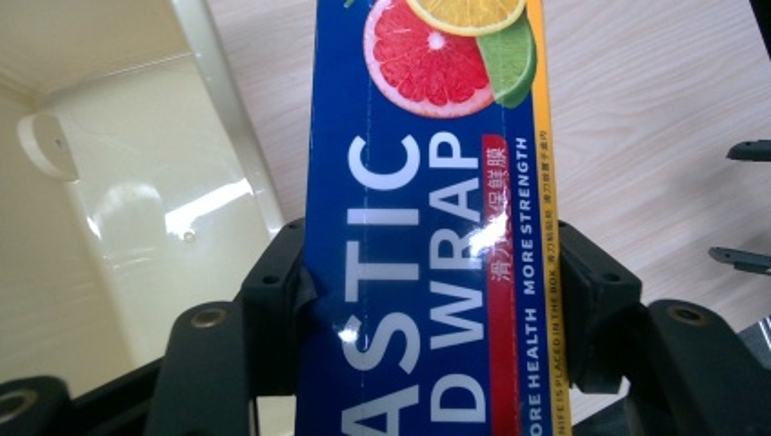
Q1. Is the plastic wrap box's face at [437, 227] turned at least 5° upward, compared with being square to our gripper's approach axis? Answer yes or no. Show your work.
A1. Normal (right, down, forward): (0.00, -0.20, -0.98)
Fingers: (0.00, -0.30, 0.95)
Result: Yes

